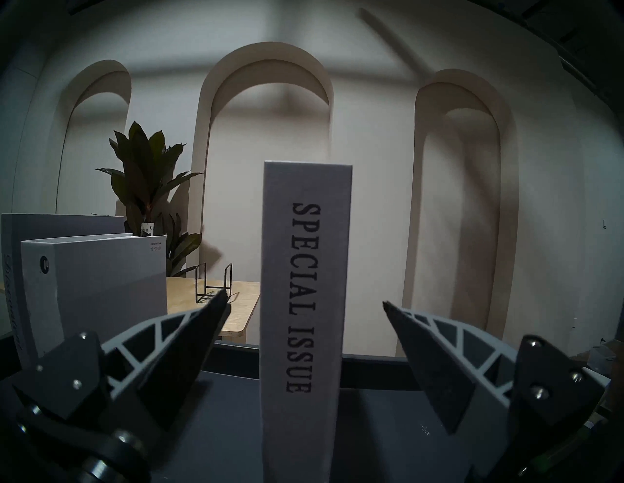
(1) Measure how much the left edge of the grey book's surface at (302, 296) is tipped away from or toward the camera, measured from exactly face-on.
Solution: Away by 2 deg.
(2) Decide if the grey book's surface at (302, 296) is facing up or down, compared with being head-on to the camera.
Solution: Down.
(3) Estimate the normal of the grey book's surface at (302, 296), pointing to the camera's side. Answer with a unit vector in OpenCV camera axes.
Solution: x=0.01, y=0.09, z=-1.00
